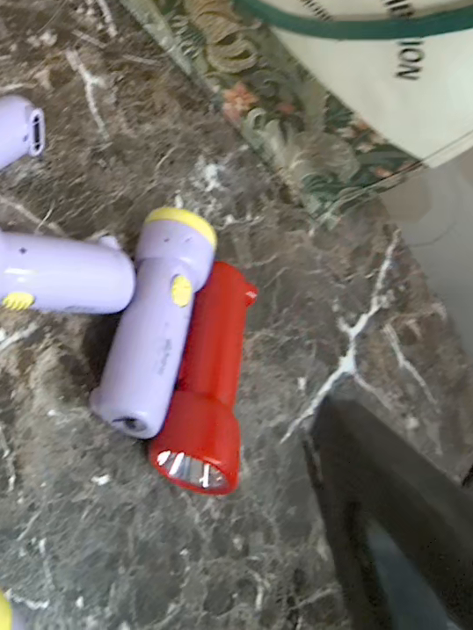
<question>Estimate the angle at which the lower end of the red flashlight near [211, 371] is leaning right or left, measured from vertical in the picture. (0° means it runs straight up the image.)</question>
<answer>9 degrees left</answer>
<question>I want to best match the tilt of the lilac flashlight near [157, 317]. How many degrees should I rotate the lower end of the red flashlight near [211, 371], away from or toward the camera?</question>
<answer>turn it 7 degrees away from the camera</answer>
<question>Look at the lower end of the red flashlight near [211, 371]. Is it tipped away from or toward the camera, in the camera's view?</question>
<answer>toward the camera</answer>
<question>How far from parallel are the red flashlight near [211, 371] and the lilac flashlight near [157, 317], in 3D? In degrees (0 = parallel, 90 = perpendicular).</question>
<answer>7 degrees</answer>
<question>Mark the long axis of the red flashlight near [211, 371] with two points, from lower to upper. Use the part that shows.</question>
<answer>[193, 491] and [228, 263]</answer>
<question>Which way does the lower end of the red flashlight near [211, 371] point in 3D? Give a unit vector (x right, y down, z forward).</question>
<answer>(-0.16, 0.82, -0.56)</answer>
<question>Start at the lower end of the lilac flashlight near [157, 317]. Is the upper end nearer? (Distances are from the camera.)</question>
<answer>no</answer>
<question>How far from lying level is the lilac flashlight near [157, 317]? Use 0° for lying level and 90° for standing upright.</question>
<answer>4 degrees</answer>
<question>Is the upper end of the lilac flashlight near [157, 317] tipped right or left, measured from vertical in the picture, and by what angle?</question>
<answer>15 degrees right</answer>
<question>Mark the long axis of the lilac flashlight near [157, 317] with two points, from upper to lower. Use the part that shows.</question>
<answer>[186, 210] and [126, 433]</answer>
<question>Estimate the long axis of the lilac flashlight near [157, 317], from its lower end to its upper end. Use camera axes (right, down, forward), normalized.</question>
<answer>(0.22, -0.87, 0.45)</answer>
